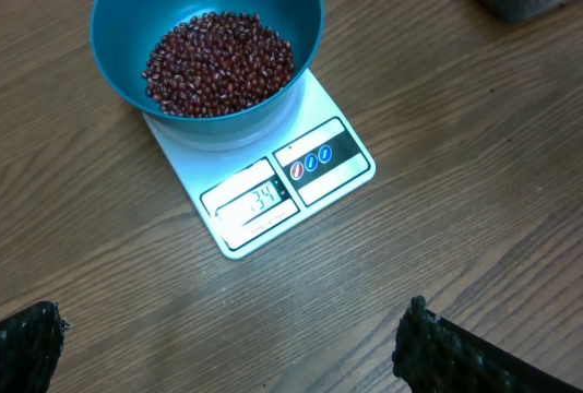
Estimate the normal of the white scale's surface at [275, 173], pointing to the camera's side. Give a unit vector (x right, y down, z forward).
(0.14, -0.17, -0.98)
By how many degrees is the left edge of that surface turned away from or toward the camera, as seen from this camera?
Toward the camera by 6°
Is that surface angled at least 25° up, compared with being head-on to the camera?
No
